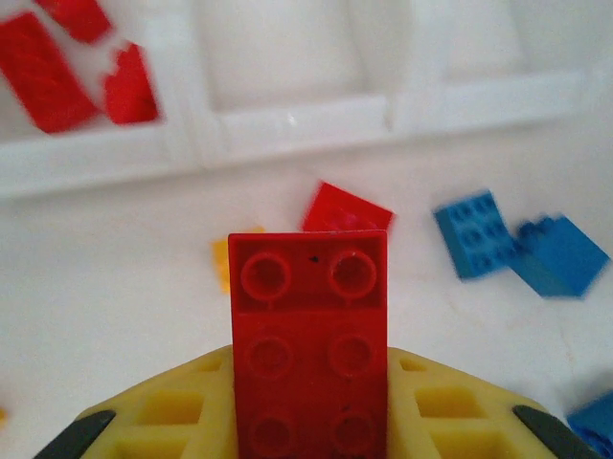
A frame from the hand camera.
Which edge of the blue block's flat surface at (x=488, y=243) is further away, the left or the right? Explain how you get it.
Normal (right, down, forward): (0.09, -0.15, -0.98)
Result: the right edge
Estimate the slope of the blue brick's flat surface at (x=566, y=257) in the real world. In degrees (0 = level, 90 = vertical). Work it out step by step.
Normal (right, down, forward): (0.09, -0.15, -0.98)
Up: (0.10, -0.14, -0.98)
Result: 1 degree
